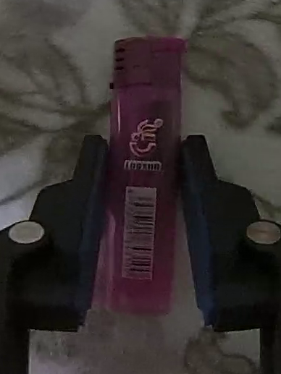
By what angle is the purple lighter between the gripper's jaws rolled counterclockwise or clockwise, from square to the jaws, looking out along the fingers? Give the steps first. Ends: upper [151, 36]; lower [132, 313]
Axis, lower to upper (right, down, forward): (0.06, -0.99, -0.11)
Fingers: (-0.01, -0.57, 0.82)
Result: 4° clockwise
